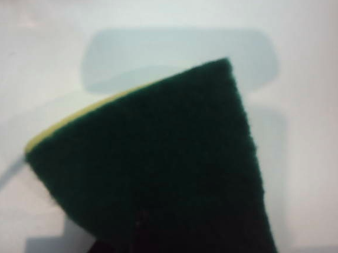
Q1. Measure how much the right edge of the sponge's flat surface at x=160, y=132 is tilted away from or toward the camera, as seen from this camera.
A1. away by 7 deg

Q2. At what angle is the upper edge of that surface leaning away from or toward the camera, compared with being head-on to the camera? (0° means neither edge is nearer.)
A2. toward by 2 deg

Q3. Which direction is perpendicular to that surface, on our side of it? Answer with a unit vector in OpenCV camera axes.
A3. [0.14, 0.01, -0.99]

